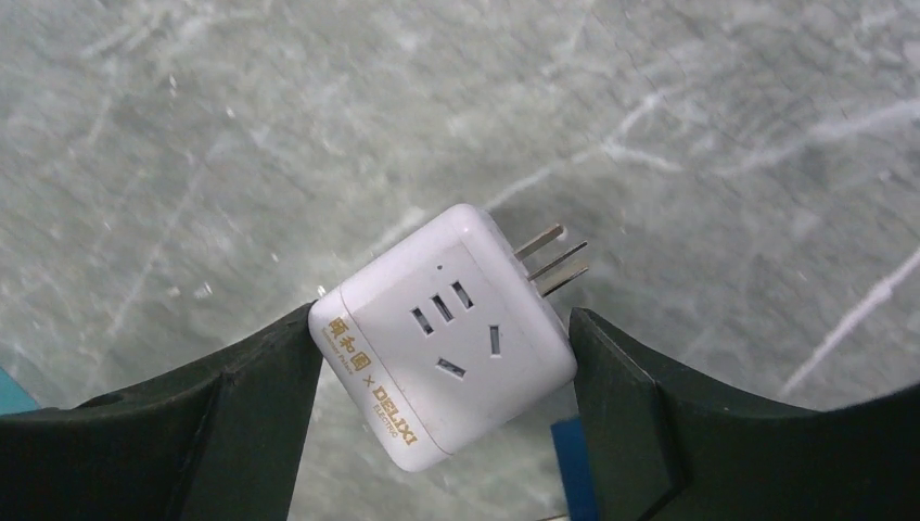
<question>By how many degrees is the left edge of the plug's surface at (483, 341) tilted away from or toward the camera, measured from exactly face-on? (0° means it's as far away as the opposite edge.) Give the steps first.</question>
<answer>Normal (right, down, forward): [-0.11, 0.07, -0.99]
Result: Away by 4°</answer>
